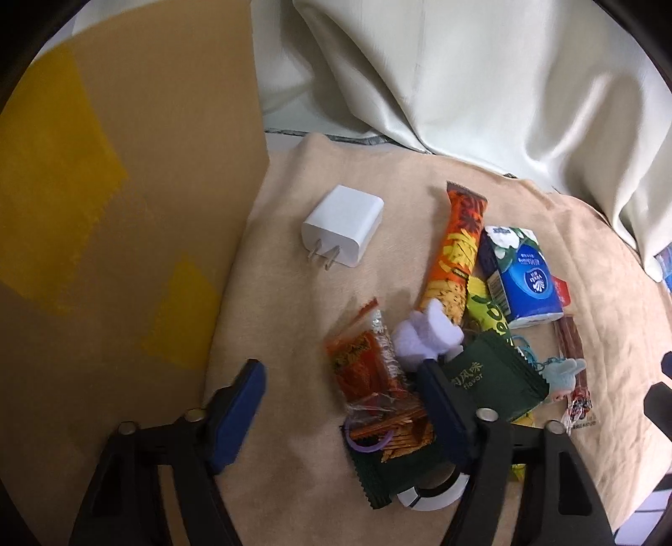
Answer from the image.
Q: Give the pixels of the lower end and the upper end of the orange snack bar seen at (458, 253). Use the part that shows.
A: (438, 319) and (473, 187)
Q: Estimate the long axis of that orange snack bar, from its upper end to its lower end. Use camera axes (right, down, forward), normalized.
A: (-0.44, 0.80, -0.40)
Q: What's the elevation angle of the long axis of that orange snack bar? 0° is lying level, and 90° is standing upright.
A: 3 degrees
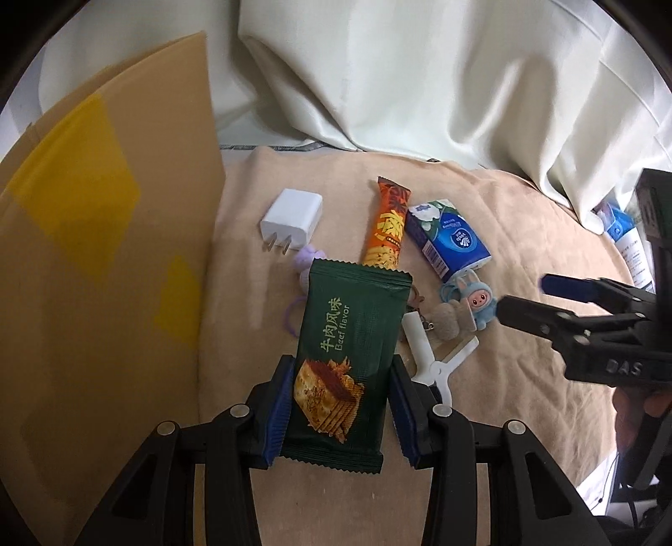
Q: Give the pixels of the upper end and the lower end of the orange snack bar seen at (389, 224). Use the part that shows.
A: (397, 179) and (380, 268)
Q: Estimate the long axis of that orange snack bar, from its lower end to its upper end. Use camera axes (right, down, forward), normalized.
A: (0.26, -0.84, 0.47)
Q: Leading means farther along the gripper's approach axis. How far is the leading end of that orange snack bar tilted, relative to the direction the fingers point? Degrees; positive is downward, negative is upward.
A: -50
